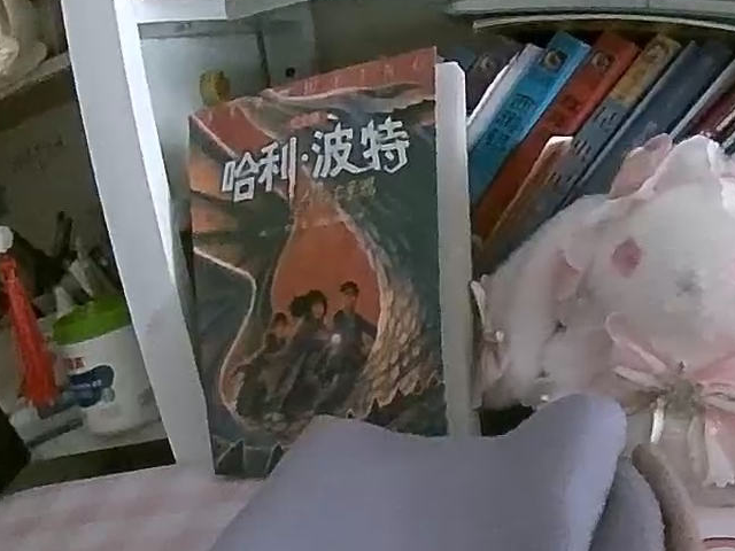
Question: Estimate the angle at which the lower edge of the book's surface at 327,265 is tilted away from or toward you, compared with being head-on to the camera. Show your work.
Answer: Normal (right, down, forward): [-0.53, 0.01, -0.85]
Result: 0 degrees

